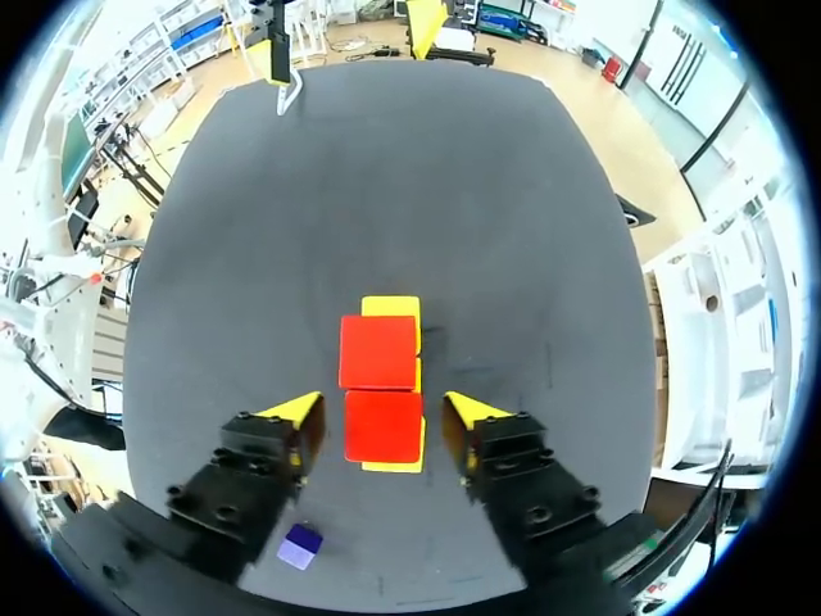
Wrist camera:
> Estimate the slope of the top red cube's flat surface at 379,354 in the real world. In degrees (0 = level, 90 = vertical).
1 degree.
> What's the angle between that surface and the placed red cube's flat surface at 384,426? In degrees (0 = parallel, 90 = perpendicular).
3 degrees.
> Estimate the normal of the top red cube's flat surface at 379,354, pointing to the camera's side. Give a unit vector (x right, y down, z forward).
[0.07, -0.25, -0.97]
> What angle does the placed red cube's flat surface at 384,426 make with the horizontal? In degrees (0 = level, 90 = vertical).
3 degrees.
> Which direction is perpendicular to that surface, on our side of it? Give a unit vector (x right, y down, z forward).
[0.07, -0.21, -0.98]
